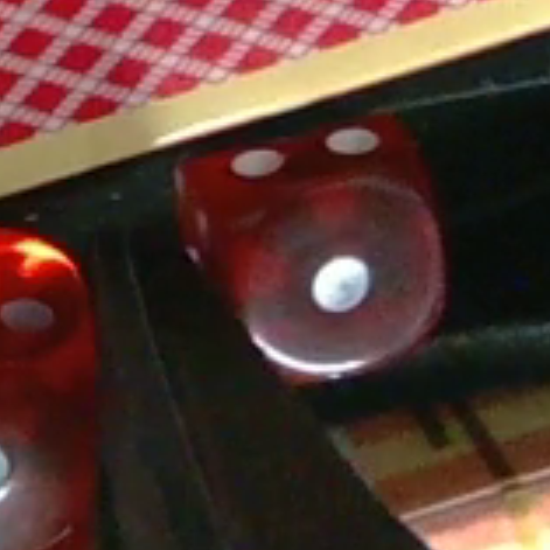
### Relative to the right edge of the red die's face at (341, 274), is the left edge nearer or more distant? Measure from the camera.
Nearer

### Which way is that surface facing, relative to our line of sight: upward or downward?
Down

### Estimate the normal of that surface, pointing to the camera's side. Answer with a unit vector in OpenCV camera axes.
(0.35, 0.58, -0.74)

